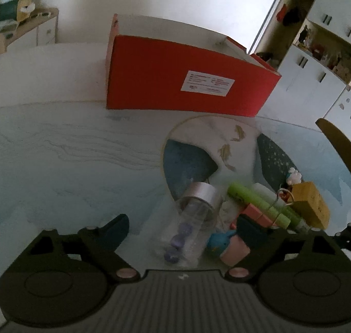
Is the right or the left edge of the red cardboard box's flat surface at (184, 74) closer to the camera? left
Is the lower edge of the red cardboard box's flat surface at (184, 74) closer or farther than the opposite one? farther
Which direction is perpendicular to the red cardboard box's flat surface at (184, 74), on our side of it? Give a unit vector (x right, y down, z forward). (0.27, 0.83, -0.49)
